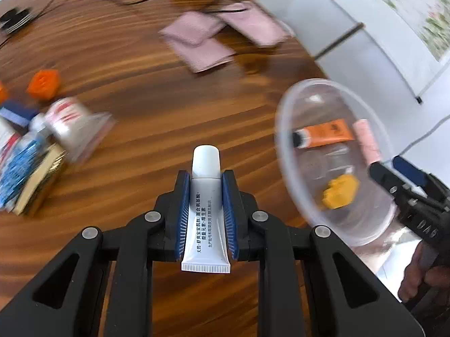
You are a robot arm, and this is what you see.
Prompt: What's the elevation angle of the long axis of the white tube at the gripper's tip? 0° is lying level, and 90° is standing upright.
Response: 16°

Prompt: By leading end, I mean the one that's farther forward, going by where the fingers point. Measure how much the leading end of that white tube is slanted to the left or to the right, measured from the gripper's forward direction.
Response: 1° right

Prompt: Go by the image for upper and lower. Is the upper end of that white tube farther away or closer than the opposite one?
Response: farther away

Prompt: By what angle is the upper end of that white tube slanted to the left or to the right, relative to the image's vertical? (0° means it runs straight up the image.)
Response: 0°

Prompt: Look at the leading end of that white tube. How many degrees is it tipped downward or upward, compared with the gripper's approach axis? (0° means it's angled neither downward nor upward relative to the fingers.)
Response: 29° up

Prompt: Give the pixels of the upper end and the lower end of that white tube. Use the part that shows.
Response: (x=206, y=145) and (x=206, y=274)

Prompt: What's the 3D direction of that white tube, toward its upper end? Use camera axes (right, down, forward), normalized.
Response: [-0.06, -0.83, 0.55]

